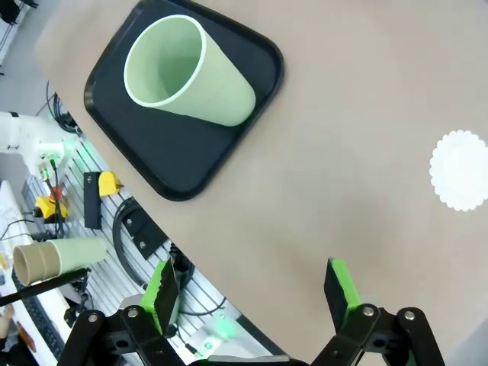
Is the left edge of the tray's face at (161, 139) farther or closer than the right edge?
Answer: Farther
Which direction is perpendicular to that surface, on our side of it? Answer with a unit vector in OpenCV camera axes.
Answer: x=-0.36, y=0.01, z=-0.93
